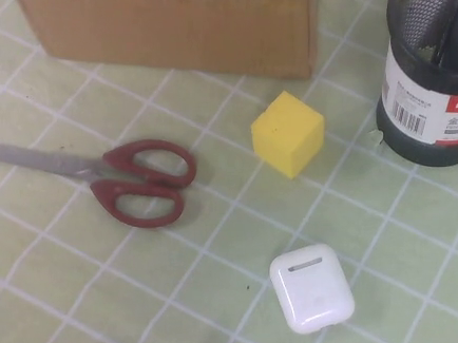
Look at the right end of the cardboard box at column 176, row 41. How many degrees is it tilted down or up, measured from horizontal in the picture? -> 3 degrees down
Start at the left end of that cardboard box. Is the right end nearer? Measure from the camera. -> Yes
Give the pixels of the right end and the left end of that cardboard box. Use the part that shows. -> column 315, row 49 and column 22, row 33
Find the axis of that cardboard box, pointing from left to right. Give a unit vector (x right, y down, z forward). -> [0.97, 0.05, -0.24]
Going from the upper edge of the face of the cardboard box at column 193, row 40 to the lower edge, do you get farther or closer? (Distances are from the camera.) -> Farther
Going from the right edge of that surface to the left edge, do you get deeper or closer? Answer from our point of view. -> Deeper
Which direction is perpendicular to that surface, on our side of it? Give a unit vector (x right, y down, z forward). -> [-0.16, 0.86, -0.49]
